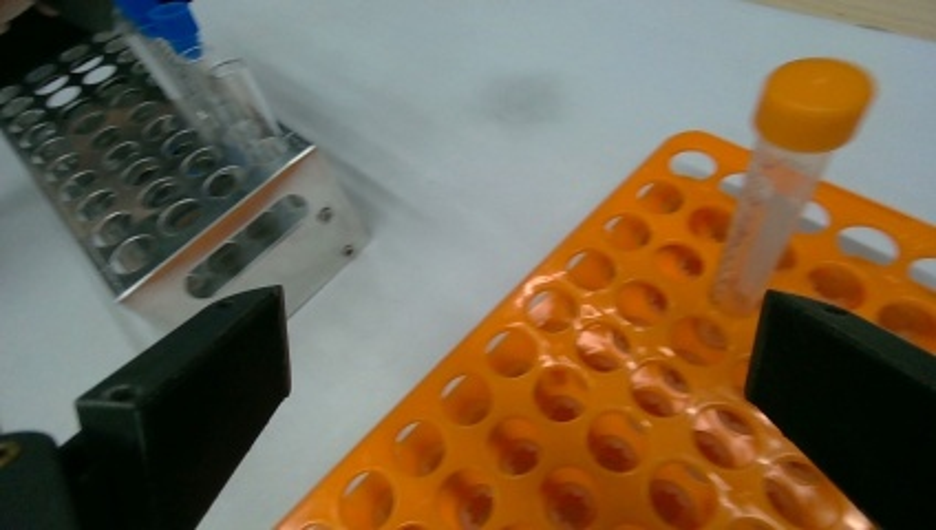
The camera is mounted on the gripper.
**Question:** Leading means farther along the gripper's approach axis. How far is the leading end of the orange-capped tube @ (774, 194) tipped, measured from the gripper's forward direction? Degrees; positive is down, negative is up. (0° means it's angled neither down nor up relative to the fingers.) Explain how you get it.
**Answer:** Ends: lower (727, 312); upper (829, 58)
Axis, upper to lower (right, down, forward): x=0.24, y=0.56, z=0.79
Fingers: x=0.00, y=-0.31, z=0.95
Result: 53

